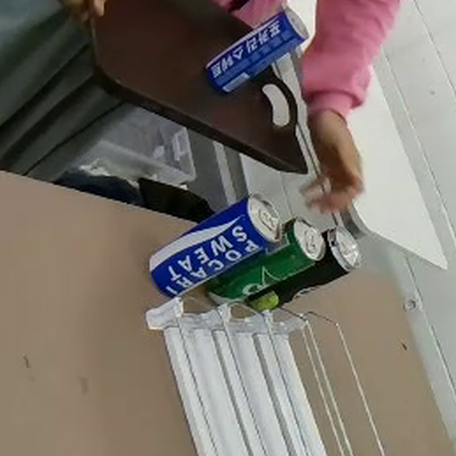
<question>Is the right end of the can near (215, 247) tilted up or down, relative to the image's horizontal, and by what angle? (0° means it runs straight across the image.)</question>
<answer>28 deg up</answer>
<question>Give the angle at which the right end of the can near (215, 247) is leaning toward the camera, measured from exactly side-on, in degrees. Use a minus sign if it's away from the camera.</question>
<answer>29</answer>
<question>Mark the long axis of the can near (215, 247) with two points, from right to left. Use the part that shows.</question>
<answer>(277, 214) and (153, 281)</answer>
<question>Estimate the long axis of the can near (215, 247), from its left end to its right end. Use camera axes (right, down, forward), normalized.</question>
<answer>[0.79, -0.41, -0.45]</answer>
